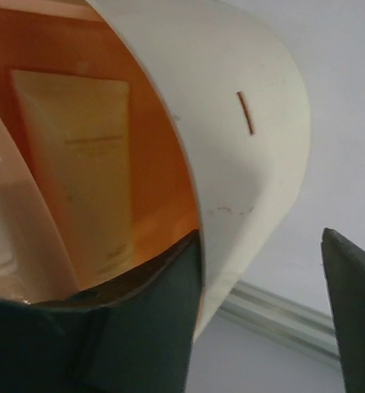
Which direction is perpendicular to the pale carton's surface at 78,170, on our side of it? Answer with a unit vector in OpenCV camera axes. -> [0.62, -0.02, -0.79]
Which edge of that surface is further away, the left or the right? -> right
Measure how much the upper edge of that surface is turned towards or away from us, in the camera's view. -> 5° away
